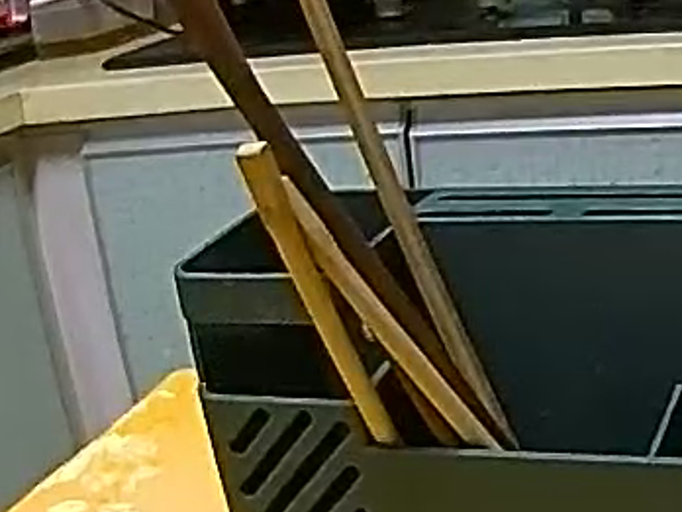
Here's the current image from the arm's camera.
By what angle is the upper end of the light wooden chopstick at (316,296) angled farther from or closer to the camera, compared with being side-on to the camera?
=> 32° closer to the camera
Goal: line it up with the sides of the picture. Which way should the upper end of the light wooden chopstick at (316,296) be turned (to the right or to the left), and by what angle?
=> turn it 26° to the right
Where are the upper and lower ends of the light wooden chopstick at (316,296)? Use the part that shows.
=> (245,142) and (391,448)
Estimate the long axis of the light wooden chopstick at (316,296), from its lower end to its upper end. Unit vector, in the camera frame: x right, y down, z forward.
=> [-0.36, -0.79, -0.50]
